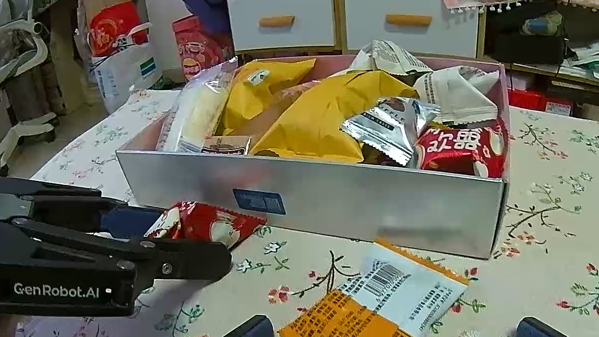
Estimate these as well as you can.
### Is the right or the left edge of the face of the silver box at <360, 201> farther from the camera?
Left

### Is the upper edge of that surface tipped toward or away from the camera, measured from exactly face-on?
Toward

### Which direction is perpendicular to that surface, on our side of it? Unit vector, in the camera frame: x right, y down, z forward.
x=-0.42, y=0.51, z=-0.75

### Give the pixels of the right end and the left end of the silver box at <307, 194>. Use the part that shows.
<502, 225> and <114, 168>

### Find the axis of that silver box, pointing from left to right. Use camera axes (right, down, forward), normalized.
x=0.90, y=0.11, z=-0.43

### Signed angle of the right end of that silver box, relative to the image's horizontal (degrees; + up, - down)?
-8

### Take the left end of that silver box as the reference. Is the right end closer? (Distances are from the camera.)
Yes

